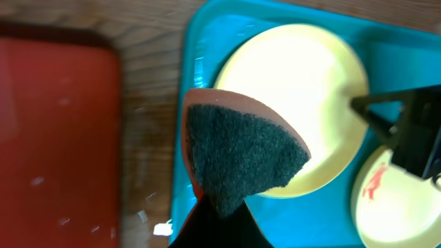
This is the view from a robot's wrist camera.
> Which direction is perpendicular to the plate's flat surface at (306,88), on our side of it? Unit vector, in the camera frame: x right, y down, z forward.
[0.17, 0.17, -0.97]
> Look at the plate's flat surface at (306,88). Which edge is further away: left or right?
the right edge
